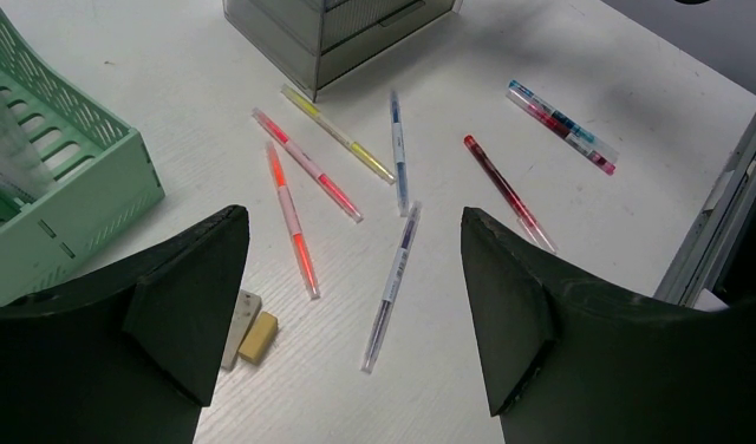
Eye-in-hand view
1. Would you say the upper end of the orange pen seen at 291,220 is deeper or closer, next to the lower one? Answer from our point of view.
Deeper.
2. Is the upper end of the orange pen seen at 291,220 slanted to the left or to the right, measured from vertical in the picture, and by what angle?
17° left.
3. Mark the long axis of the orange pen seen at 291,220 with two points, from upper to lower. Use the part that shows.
268,142 and 316,298
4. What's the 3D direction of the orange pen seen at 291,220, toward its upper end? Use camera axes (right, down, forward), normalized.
(-0.35, -0.86, 0.37)
